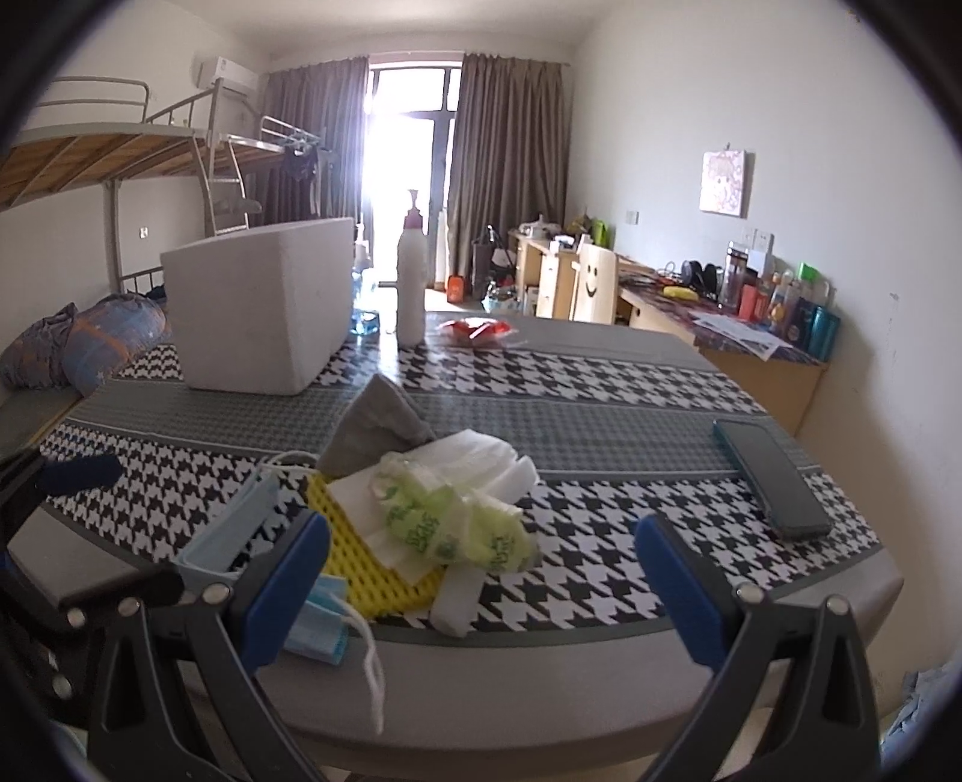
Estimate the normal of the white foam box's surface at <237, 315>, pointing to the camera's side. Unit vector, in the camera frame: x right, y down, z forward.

x=-0.02, y=0.48, z=-0.88

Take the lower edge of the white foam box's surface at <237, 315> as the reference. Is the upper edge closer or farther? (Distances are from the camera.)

Closer.

